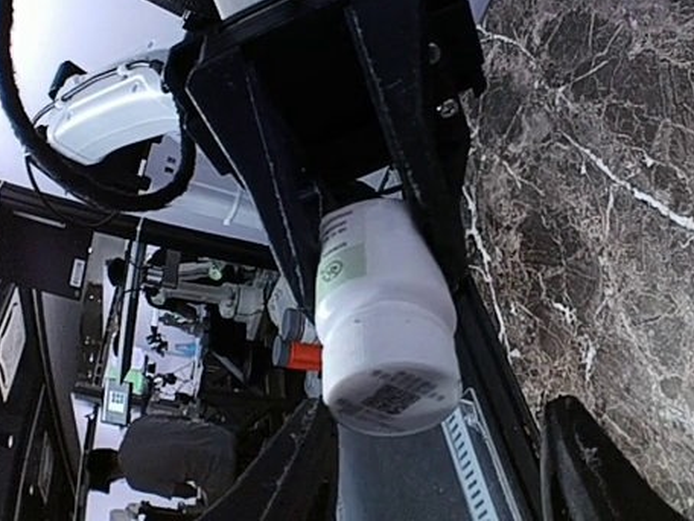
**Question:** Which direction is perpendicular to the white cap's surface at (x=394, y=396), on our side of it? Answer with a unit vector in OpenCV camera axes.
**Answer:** (0.03, 0.62, -0.78)

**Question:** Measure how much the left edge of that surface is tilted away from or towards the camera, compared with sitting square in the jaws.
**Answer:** 10 degrees towards the camera

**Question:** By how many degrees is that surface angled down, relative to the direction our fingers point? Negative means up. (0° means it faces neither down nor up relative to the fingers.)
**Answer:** 2

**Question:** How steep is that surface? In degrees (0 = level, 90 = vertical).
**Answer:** 83 degrees

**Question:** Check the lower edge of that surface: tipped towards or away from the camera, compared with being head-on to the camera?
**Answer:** Away from the camera

